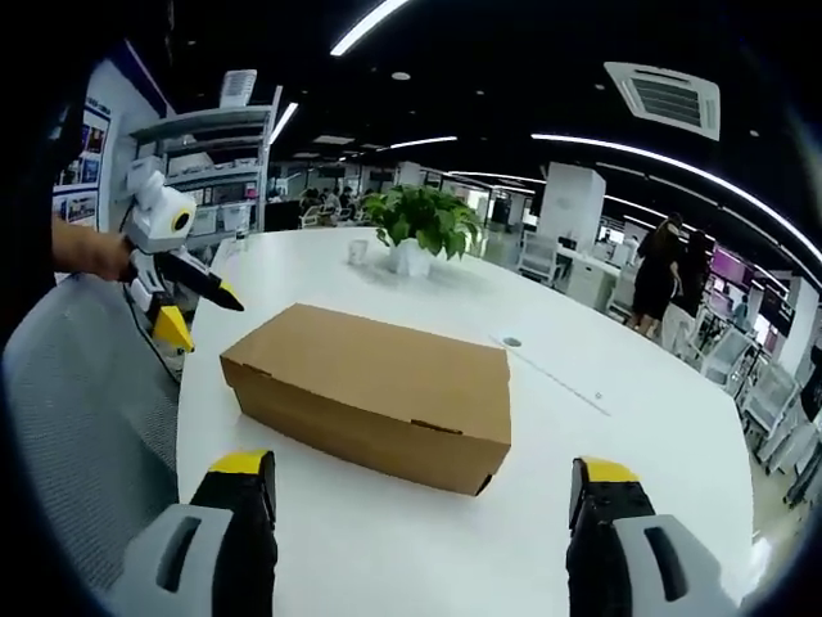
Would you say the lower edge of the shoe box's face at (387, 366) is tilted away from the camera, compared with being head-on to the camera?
No
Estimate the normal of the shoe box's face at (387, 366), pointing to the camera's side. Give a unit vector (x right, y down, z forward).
[0.11, -0.92, -0.39]
